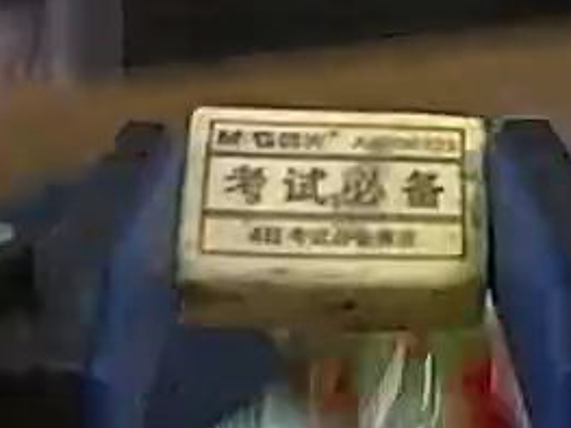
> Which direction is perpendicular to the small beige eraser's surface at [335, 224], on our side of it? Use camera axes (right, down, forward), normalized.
(-0.05, -0.39, -0.92)
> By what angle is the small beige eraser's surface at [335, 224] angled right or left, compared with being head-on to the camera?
left by 2 degrees
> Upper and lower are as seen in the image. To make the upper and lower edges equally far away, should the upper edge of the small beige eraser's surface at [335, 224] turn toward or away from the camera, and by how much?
turn it toward the camera by 22 degrees
